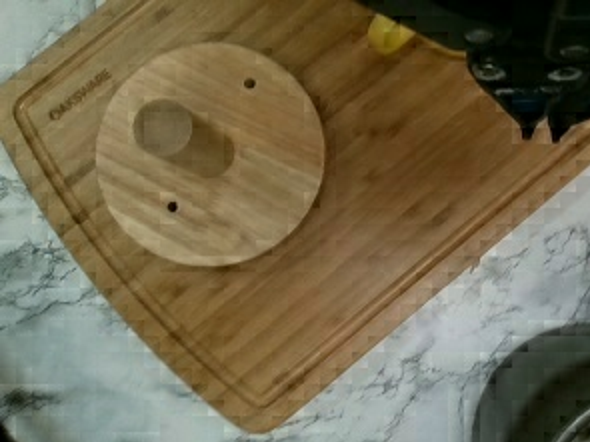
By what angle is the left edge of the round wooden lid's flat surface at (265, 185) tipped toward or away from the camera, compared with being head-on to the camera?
away by 16 degrees
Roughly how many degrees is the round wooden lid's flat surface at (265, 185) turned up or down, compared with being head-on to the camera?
up by 8 degrees
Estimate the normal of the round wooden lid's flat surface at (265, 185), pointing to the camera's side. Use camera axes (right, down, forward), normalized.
[-0.22, -0.08, -0.97]
